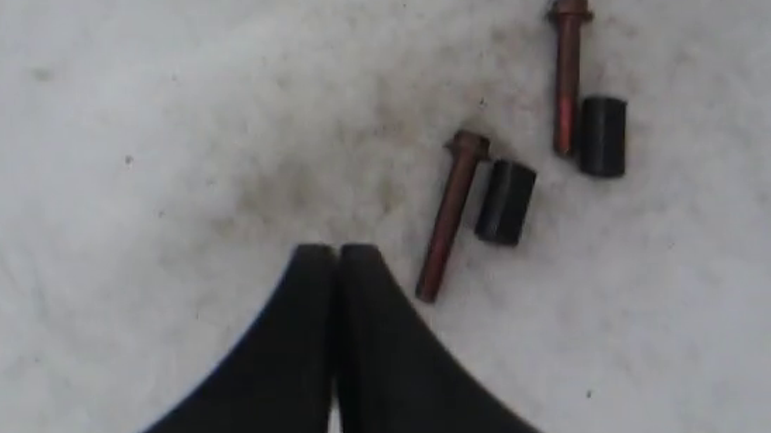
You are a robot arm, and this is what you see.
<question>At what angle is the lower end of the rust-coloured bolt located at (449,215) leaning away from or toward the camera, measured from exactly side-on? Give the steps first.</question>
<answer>Ends: lower (424,301); upper (473,133)
Axis, upper to lower (right, down, forward): (-0.30, 0.95, -0.07)
Result: toward by 6 deg</answer>
